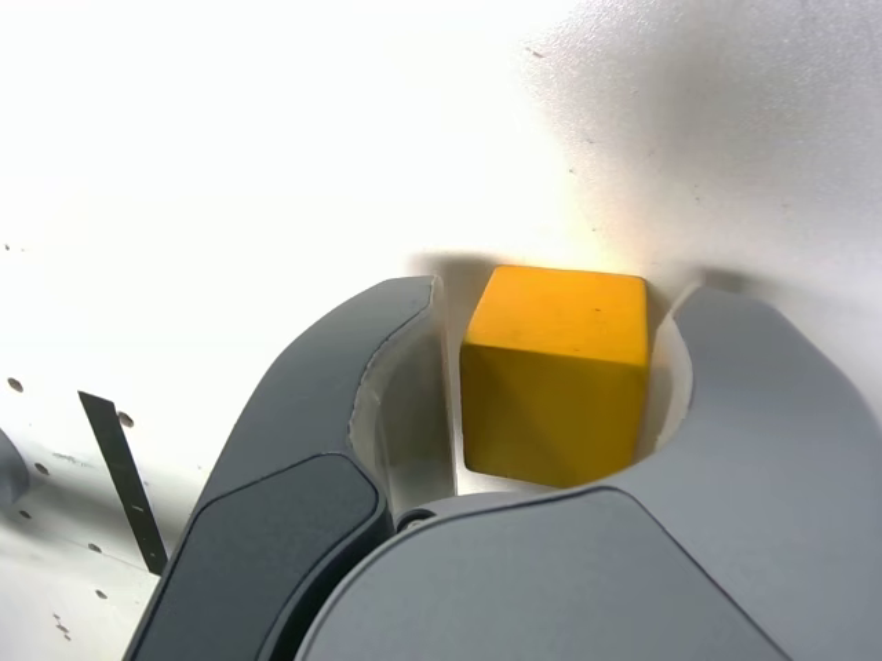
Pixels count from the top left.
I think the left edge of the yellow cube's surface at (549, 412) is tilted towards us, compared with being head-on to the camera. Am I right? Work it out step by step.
Normal (right, down, forward): [-0.30, 0.42, -0.86]
Result: No
